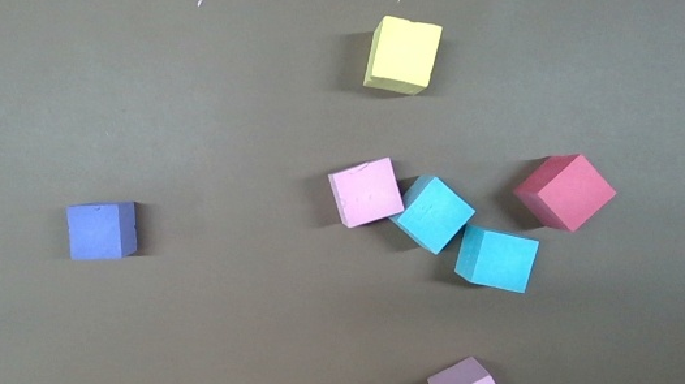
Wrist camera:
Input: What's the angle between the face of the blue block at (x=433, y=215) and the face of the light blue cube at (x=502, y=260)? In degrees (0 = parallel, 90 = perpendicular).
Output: 1 deg
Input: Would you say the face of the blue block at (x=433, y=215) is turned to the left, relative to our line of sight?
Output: no
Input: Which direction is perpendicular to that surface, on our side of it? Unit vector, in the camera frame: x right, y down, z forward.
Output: (0.10, 0.05, -0.99)
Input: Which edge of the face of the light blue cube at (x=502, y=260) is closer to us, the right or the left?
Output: the left edge
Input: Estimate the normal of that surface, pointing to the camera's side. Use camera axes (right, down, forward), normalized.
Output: (0.09, 0.04, -1.00)
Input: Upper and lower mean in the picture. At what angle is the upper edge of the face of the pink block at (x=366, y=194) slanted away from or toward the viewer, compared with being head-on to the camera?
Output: toward the viewer by 3 deg
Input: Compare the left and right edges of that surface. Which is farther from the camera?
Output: the right edge
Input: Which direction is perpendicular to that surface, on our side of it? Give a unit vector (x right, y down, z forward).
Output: (0.10, 0.04, -0.99)
